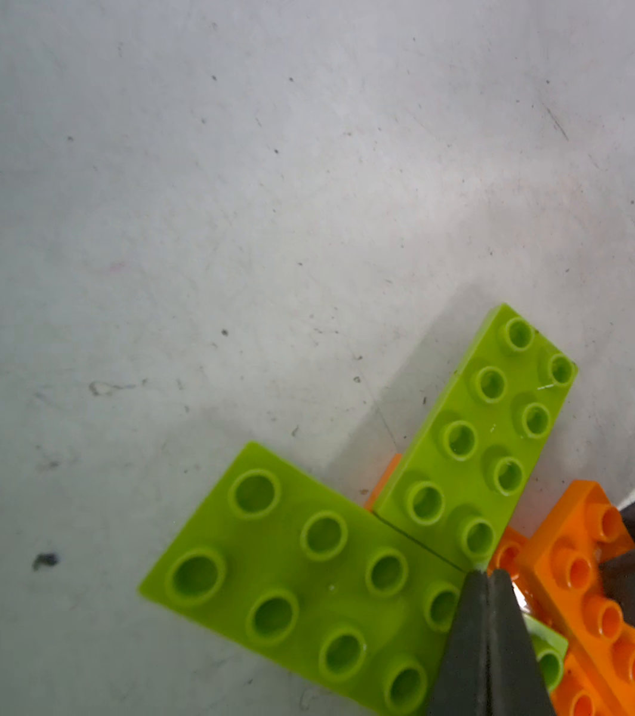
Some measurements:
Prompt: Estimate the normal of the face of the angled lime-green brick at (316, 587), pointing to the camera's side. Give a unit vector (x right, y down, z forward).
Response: x=0.12, y=-0.15, z=-0.98

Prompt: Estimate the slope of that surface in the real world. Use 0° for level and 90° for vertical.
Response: 3 degrees

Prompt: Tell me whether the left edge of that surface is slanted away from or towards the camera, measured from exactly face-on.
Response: Towards

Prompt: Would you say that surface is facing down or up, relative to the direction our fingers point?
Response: Up

